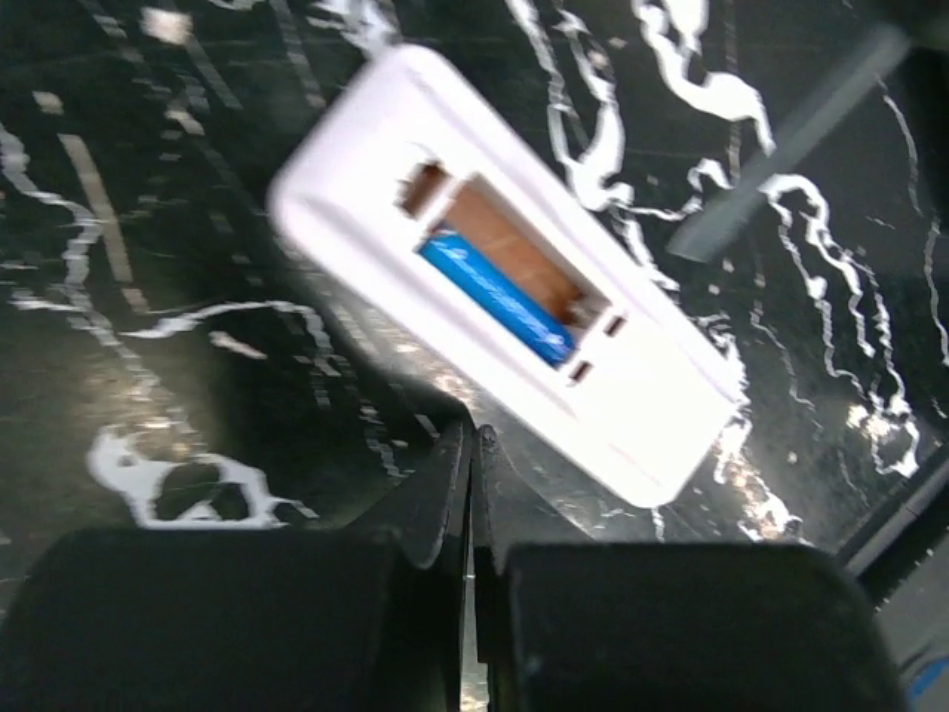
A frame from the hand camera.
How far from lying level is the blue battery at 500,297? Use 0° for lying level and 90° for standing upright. 1°
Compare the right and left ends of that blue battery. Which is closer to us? the left end
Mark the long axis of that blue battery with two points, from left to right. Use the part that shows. 430,237 and 568,356
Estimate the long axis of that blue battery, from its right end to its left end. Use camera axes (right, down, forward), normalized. x=-0.71, y=-0.56, z=-0.42
